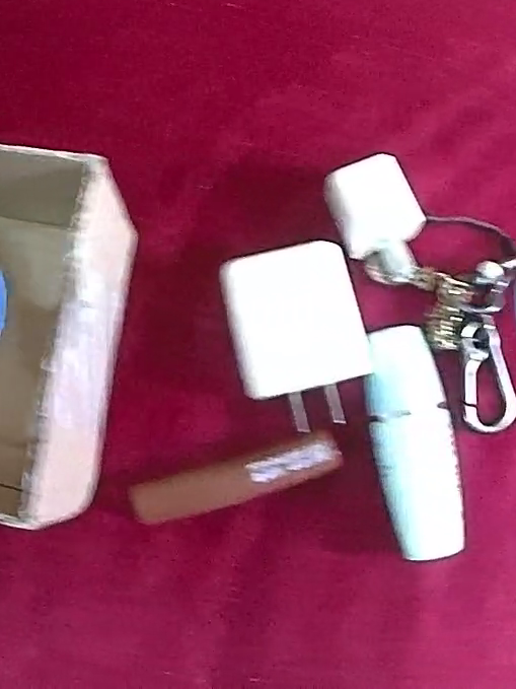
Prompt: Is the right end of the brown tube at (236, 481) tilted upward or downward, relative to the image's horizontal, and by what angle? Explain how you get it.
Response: Ends: right (338, 447); left (133, 508)
Result: Up by 17°

